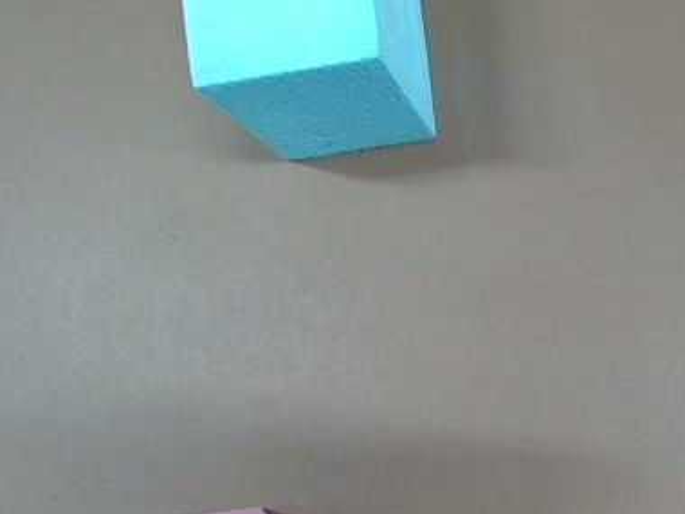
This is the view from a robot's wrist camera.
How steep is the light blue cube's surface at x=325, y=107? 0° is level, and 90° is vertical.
90 deg
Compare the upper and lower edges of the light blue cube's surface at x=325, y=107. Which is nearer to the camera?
Upper
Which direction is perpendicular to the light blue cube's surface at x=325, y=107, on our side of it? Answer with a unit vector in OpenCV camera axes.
(0.06, 0.96, -0.28)
